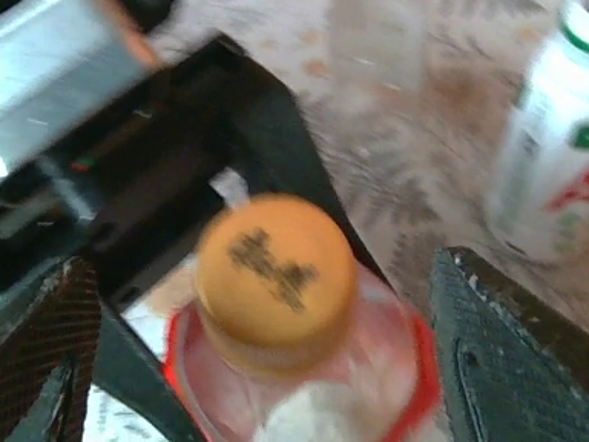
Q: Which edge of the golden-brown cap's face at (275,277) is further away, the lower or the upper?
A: upper
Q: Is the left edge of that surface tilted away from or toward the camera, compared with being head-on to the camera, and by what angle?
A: 1° toward
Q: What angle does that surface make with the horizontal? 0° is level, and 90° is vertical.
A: 10°
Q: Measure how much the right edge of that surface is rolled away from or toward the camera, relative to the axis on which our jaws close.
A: 0°
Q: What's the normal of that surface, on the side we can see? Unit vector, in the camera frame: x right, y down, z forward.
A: x=0.04, y=-0.37, z=-0.93
